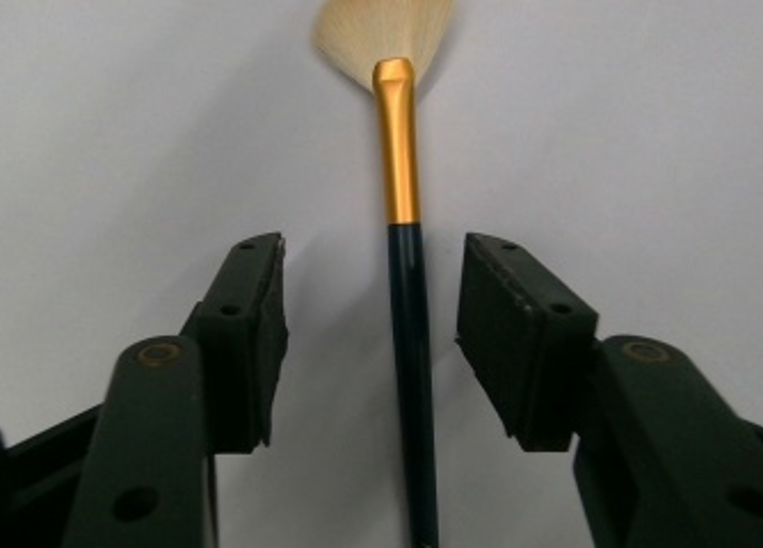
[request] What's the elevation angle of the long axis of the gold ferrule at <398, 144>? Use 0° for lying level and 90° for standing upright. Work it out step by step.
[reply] Ends: lower <404, 223>; upper <392, 59>
Axis, upper to lower (right, down, forward): (0.07, 1.00, 0.03)
Up: (0.09, 0.02, -1.00)
Result: 0°
